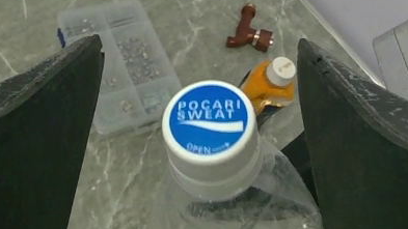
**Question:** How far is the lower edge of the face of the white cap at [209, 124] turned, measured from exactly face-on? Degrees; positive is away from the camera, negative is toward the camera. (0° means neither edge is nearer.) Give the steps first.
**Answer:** Normal (right, down, forward): (-0.13, -0.46, -0.88)
Result: -27

